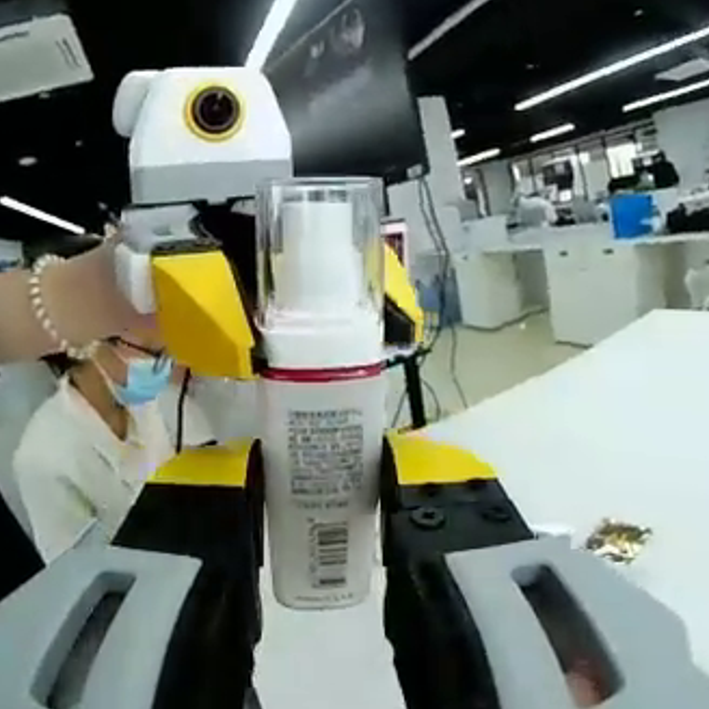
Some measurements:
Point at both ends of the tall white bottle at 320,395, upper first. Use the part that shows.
314,179 and 327,608
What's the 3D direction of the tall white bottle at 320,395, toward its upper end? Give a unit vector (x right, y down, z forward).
x=-0.02, y=-0.97, z=-0.23
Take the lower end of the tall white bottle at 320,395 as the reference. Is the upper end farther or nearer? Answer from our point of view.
nearer
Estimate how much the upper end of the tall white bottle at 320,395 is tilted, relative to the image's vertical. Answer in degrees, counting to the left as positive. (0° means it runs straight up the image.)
2
